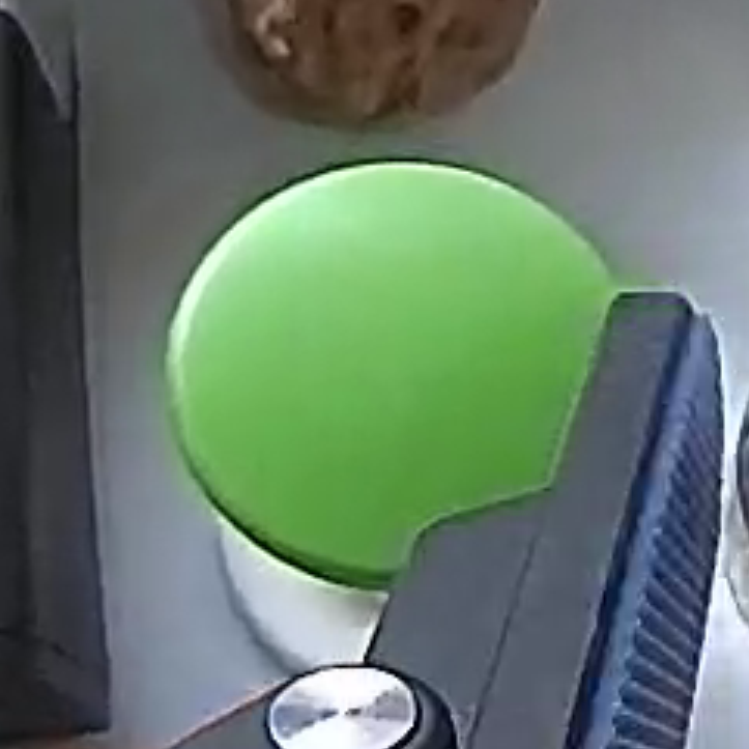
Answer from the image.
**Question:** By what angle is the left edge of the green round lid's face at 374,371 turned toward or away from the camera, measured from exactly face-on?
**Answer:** away by 4°

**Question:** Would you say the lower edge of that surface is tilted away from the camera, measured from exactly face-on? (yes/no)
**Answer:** no

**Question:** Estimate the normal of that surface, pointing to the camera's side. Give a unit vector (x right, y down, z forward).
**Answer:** (-0.06, -0.44, -0.90)

